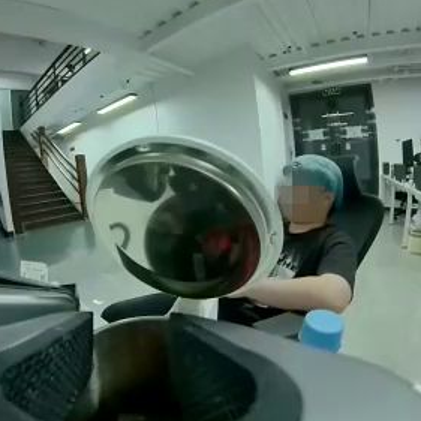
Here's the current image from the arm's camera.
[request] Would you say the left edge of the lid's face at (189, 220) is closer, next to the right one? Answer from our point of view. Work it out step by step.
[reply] Normal (right, down, forward): x=-0.15, y=0.54, z=-0.83
Result: no
